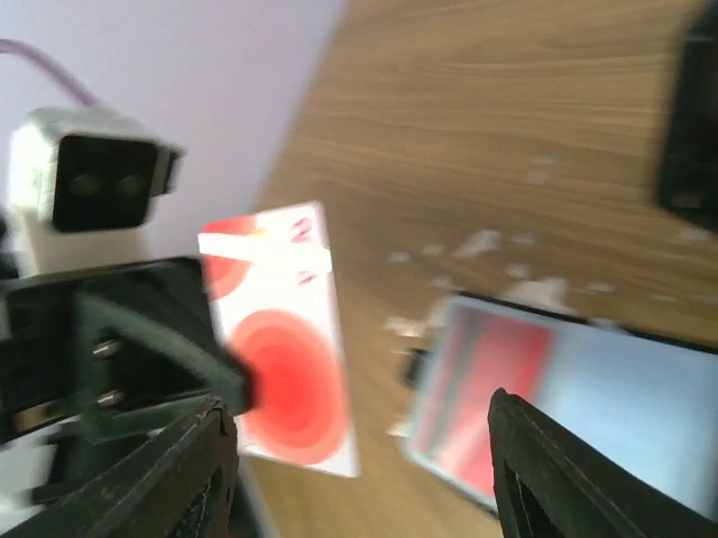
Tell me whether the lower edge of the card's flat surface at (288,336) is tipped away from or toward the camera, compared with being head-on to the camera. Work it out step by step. Normal (right, down, forward): (-0.52, 0.10, -0.85)
Result: Away from the camera
